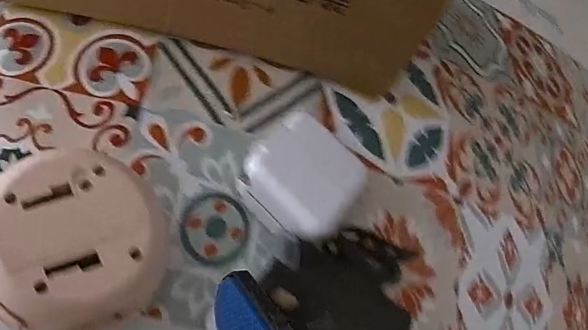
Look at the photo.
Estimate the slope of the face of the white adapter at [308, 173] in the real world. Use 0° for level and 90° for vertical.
0 degrees

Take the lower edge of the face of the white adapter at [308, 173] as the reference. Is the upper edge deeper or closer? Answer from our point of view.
deeper

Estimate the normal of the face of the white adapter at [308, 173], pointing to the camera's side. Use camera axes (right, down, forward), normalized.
[0.35, -0.45, -0.82]

